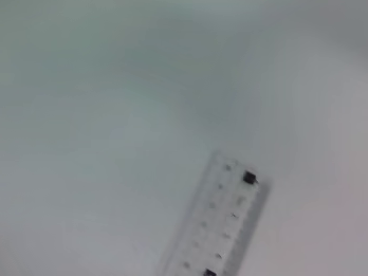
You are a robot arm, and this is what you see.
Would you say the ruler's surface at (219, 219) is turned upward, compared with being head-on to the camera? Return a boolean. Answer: True
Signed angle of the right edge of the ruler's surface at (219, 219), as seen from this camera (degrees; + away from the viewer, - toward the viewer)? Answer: 14
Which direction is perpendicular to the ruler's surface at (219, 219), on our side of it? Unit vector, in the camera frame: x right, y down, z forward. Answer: (0.19, -0.25, -0.95)
